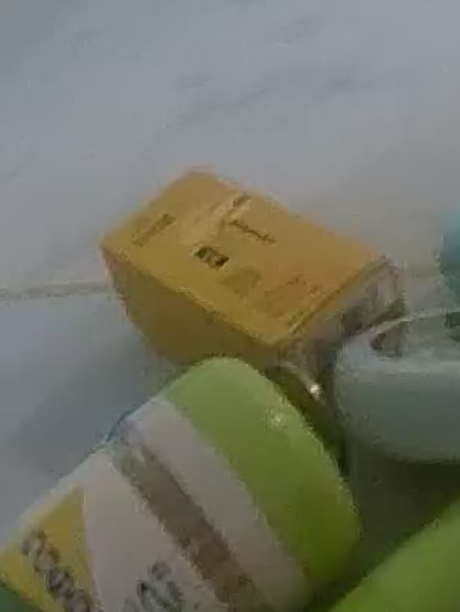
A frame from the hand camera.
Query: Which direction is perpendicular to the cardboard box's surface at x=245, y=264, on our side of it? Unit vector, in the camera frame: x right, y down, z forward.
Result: [-0.37, -0.70, -0.61]
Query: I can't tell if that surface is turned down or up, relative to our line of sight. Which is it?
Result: up
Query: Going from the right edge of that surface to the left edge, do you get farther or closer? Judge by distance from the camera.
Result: farther
